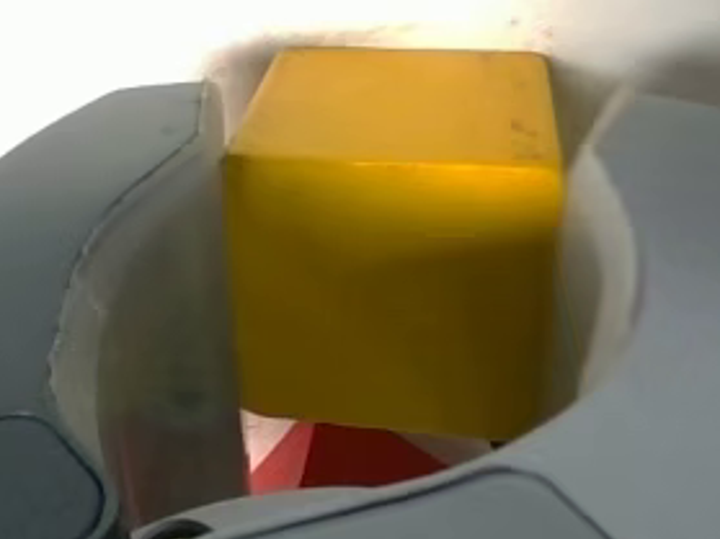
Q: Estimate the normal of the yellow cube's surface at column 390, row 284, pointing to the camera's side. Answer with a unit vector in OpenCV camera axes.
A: (-0.16, 0.45, -0.88)
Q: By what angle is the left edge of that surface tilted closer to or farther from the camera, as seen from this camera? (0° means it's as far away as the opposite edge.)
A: 9° farther
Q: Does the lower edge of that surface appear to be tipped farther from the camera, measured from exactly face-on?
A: yes
